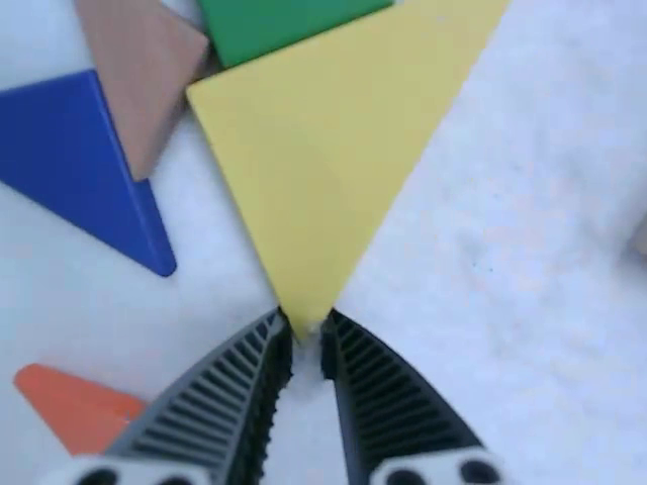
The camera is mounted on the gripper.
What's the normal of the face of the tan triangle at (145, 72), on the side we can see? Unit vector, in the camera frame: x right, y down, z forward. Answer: (-0.09, 0.34, -0.94)
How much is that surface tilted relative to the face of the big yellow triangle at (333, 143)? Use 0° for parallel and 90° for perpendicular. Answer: 8 degrees
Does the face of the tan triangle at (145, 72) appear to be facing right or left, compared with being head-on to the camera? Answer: left
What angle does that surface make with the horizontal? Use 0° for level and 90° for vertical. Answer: 3 degrees
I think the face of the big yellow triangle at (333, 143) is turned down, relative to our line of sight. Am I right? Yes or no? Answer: yes
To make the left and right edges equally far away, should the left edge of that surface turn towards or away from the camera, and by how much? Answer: turn it 3 degrees away from the camera
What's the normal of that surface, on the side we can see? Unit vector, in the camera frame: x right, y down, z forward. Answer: (0.04, 0.40, -0.92)
